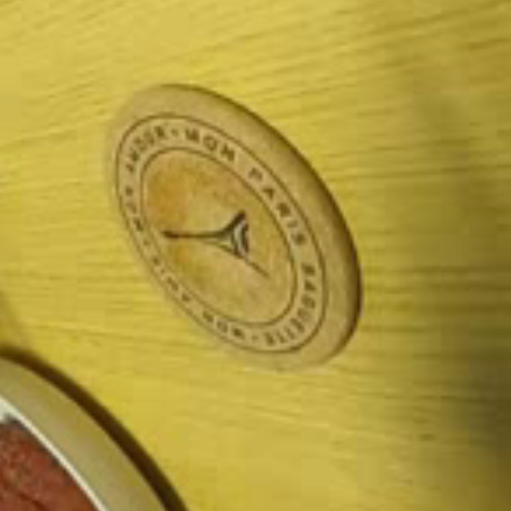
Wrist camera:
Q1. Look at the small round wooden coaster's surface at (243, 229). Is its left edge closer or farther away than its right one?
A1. Farther away

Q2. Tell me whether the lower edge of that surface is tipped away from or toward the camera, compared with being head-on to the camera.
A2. Away from the camera

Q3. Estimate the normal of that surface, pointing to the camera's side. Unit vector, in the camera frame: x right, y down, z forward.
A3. x=-0.69, y=0.48, z=-0.55

